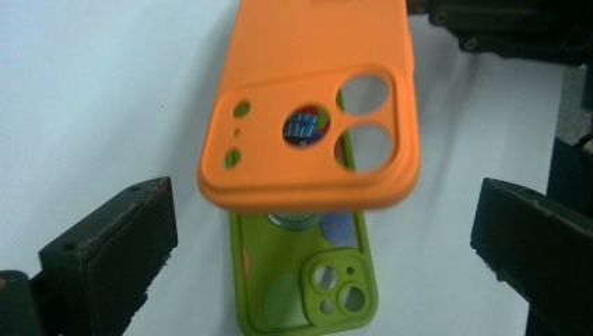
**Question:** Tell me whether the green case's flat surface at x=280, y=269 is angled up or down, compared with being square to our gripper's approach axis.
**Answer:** Up

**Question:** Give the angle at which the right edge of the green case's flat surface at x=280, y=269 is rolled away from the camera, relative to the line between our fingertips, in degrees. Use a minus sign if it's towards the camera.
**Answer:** 7

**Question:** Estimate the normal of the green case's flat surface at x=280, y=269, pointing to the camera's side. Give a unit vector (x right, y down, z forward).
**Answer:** (0.12, -0.31, -0.94)

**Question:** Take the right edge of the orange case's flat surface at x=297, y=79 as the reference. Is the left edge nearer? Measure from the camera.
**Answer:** No

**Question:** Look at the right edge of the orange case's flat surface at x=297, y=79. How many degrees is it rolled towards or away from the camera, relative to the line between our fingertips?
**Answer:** Towards by 16°

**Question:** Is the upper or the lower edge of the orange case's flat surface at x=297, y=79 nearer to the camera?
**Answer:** Lower

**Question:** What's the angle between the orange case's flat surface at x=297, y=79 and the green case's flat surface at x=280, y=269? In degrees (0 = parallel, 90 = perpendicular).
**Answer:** 25°

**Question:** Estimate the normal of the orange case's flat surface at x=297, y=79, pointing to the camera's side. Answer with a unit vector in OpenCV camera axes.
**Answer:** (-0.28, -0.45, -0.85)

